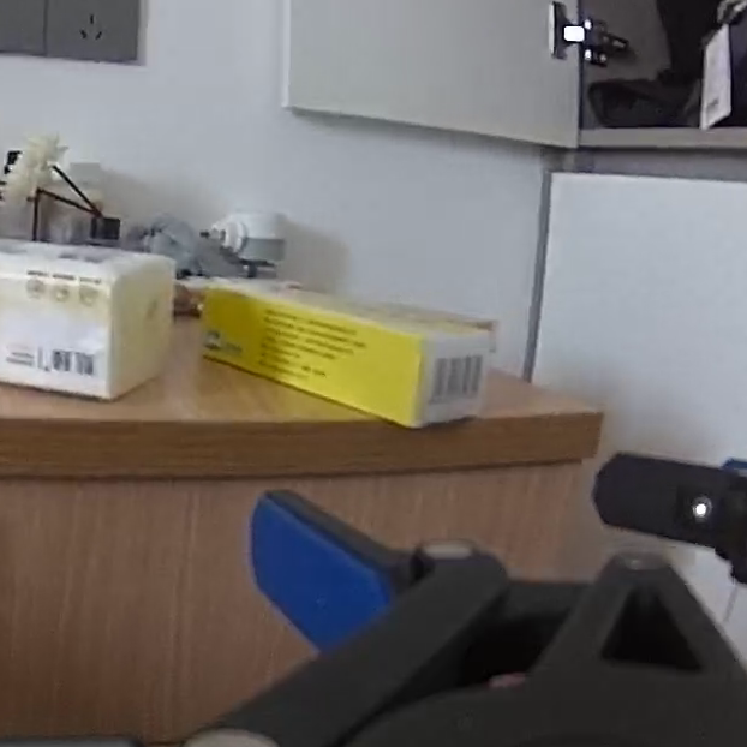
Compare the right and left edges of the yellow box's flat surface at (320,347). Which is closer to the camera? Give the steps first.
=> Normal (right, down, forward): (-0.68, 0.05, -0.73)
Result: right
